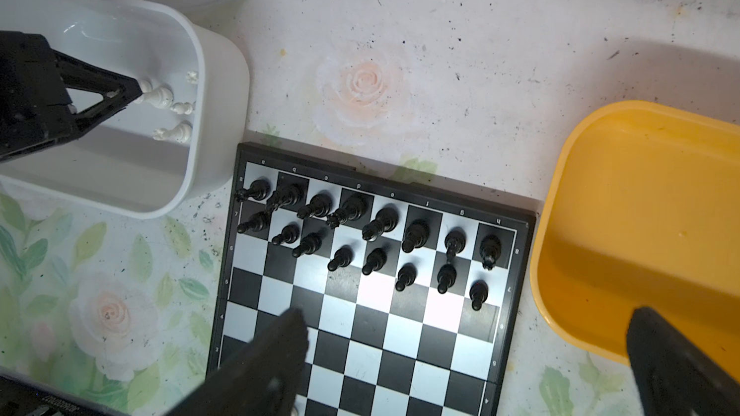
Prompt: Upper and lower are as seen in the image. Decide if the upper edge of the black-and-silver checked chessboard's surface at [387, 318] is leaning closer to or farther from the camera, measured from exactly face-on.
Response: closer to the camera

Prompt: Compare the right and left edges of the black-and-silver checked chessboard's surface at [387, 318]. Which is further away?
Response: the left edge

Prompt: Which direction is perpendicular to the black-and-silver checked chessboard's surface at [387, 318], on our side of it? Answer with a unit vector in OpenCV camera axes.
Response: [-0.40, 0.23, -0.89]

